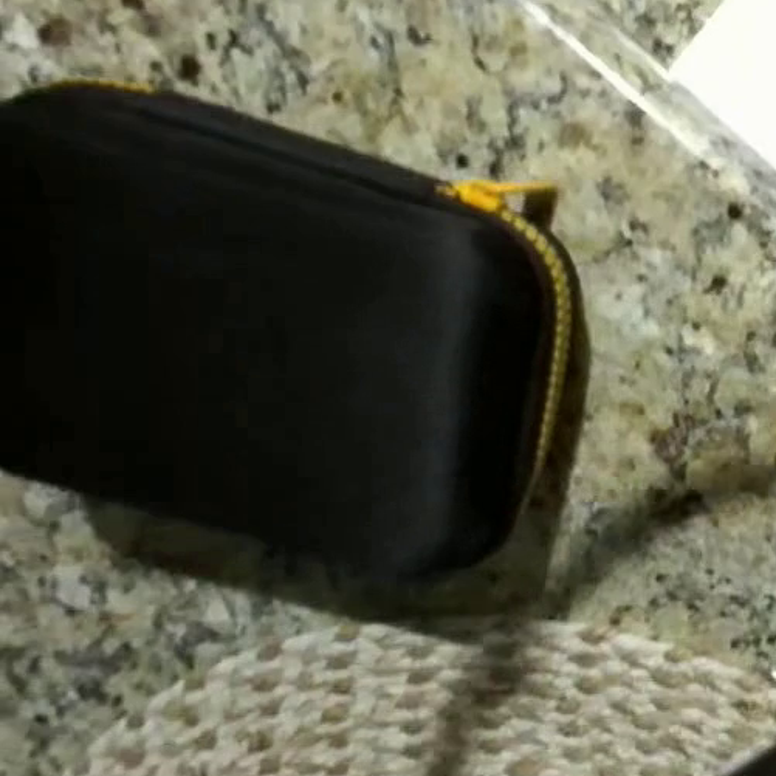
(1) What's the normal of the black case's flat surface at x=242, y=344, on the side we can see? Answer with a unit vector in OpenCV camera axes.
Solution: (-0.43, 0.20, -0.88)
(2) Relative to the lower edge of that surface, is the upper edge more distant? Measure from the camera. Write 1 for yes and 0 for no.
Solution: 0
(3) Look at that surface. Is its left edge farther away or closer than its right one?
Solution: Farther away
